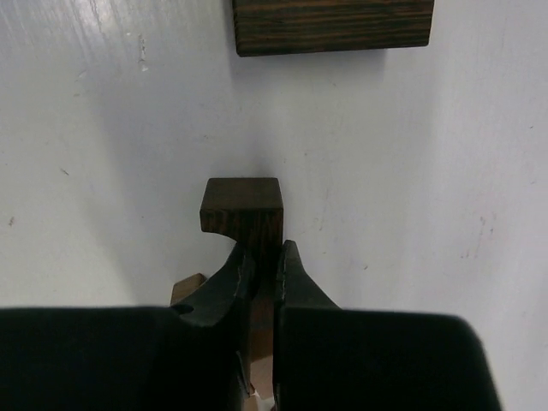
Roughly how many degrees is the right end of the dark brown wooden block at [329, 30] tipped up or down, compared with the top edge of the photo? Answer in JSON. {"direction": "up", "degrees": 1}
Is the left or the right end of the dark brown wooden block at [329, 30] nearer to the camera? left
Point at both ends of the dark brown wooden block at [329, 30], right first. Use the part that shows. [430, 29] and [234, 32]
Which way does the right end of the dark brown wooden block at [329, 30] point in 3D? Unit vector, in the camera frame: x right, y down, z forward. x=0.99, y=-0.08, z=0.10
